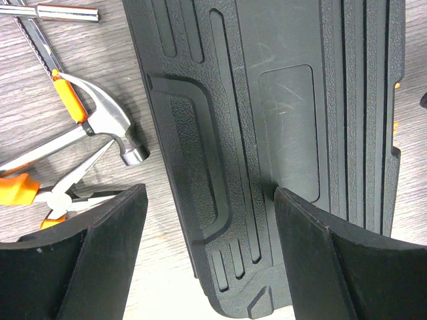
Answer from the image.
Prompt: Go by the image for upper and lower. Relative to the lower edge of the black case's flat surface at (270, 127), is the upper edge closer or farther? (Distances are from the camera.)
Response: closer

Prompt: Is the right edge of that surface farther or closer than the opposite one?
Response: farther

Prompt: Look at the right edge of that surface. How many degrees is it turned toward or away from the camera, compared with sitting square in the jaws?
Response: 9 degrees away

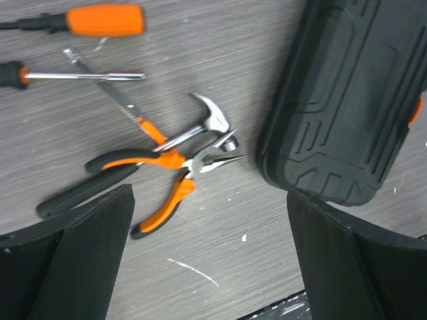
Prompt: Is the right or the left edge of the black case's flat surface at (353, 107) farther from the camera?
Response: right

